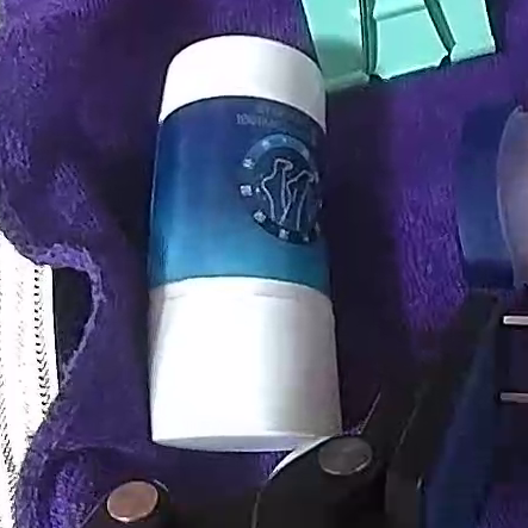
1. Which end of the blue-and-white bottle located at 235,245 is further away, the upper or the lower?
upper
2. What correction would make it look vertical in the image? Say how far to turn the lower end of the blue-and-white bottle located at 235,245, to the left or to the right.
turn it 3° left
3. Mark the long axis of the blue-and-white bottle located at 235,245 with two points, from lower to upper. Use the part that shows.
256,453 and 237,35
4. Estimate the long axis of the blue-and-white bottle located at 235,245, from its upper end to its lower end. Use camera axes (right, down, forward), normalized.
(0.05, 0.95, -0.32)
